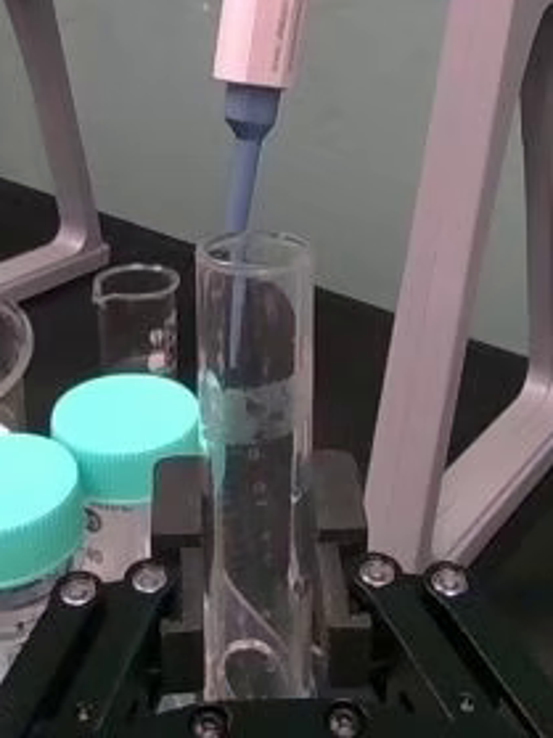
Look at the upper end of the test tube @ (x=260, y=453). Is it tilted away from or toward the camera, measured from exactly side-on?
Toward
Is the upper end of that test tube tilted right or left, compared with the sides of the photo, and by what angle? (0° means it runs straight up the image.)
0 degrees
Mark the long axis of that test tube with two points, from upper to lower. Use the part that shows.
(x=261, y=234) and (x=259, y=701)
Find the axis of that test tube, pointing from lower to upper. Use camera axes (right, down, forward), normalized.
[0.01, -0.95, -0.31]
